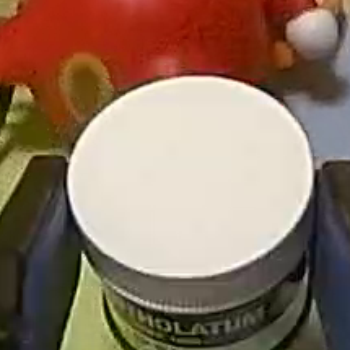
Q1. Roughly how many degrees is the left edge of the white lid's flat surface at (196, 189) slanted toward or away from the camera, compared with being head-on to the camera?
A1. Away by 5°.

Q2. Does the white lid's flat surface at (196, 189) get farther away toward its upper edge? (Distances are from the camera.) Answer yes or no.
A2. Yes.

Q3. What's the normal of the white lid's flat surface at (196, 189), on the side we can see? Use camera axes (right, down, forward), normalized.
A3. [-0.09, -0.56, -0.82]

